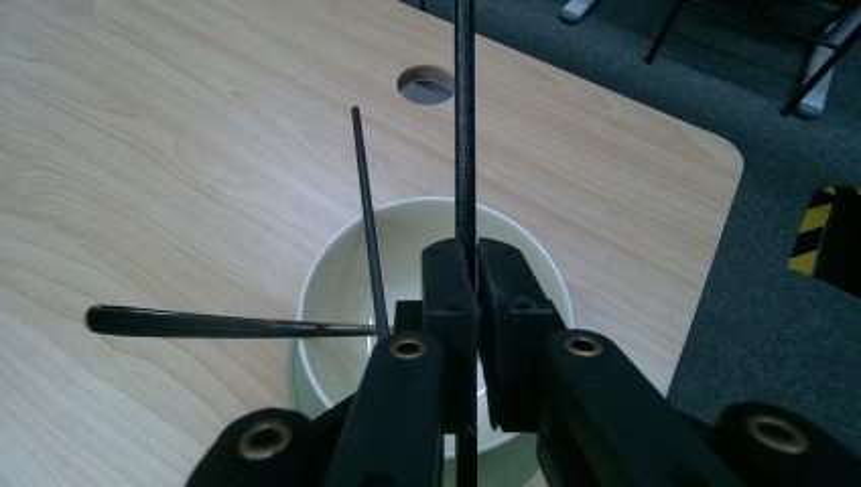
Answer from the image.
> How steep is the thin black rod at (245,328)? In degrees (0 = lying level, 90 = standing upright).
41°
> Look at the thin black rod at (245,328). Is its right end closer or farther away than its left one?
farther away
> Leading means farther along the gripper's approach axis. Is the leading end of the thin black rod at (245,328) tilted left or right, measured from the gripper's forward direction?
right
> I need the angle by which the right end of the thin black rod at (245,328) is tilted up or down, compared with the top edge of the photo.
down by 1°
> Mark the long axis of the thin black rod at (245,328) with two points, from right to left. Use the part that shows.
(374,331) and (84,324)
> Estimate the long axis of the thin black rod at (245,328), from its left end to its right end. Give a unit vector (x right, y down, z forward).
[0.68, 0.16, 0.71]
